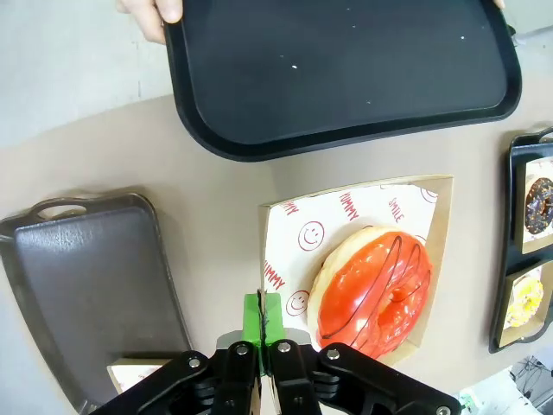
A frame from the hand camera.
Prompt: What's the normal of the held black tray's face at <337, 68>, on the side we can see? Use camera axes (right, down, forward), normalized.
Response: x=0.09, y=0.27, z=-0.96

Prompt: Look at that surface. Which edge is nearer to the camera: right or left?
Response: Left.

